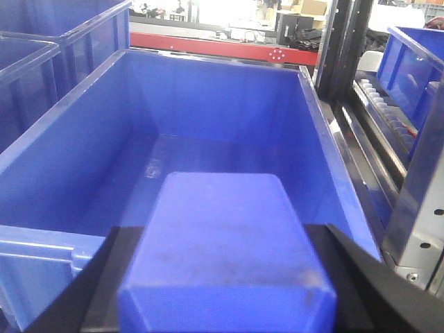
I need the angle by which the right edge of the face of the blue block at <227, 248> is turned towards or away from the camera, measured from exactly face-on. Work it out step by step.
Normal (right, down, forward): (0.03, -0.92, -0.40)
Result: 3° away from the camera.
